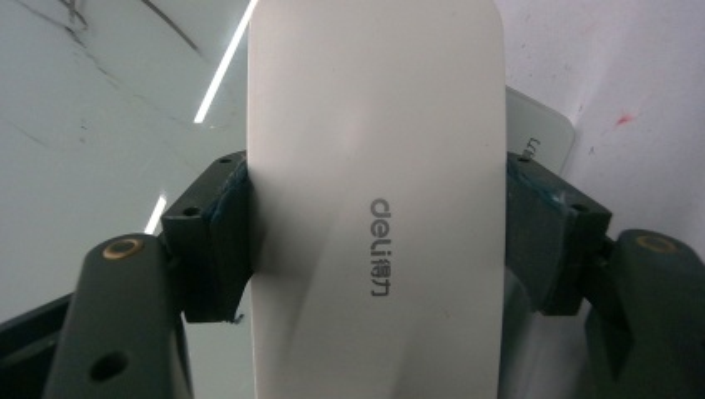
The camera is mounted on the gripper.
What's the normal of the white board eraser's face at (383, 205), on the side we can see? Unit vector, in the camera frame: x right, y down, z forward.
x=-0.02, y=0.03, z=-1.00
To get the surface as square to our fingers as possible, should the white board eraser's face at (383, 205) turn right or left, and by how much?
Turn it right by 1 degree.
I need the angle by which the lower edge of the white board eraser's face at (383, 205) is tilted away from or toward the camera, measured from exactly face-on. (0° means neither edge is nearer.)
Away by 3 degrees.
